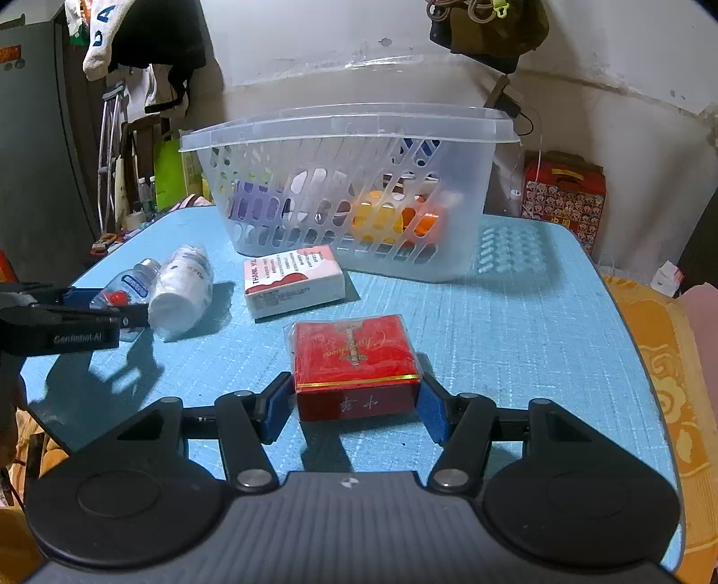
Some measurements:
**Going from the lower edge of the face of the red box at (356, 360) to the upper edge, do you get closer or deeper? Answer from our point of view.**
deeper

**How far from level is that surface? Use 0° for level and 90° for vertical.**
3 deg

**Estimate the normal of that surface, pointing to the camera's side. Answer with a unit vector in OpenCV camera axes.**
[-0.05, -0.84, -0.54]

